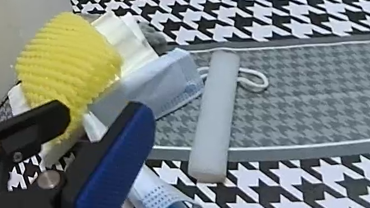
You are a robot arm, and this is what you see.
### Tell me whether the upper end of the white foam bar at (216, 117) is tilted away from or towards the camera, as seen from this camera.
Away

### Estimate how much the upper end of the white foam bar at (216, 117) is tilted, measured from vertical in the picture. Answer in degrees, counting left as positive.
-9

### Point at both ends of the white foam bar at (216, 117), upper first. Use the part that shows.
(228, 51) and (206, 183)

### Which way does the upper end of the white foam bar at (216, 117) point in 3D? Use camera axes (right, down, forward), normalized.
[0.21, -0.74, 0.64]

